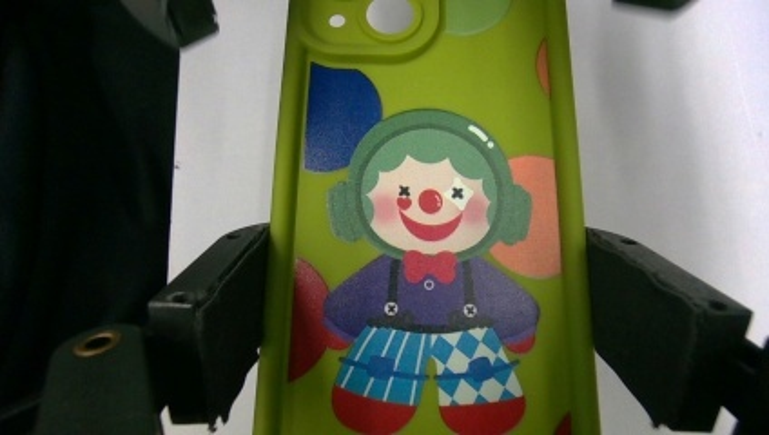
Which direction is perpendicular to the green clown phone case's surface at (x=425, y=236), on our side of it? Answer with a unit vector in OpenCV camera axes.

(-0.02, -0.20, -0.98)

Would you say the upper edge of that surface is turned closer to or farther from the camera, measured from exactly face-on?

farther

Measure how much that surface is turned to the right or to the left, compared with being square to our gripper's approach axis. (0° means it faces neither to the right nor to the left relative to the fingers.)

left by 2 degrees

